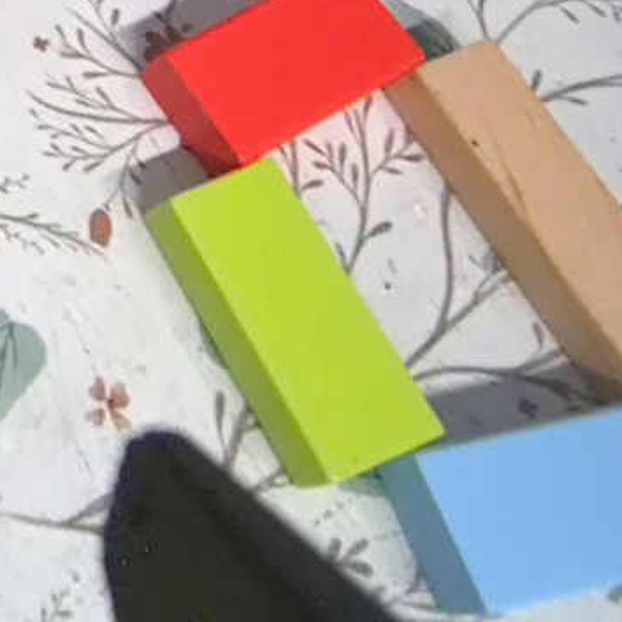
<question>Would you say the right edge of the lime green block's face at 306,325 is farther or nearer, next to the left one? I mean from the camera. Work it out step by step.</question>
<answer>Normal (right, down, forward): [0.48, -0.22, -0.85]
Result: farther</answer>
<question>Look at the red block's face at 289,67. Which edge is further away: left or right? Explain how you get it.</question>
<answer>Normal (right, down, forward): [0.50, -0.20, -0.84]
Result: right</answer>
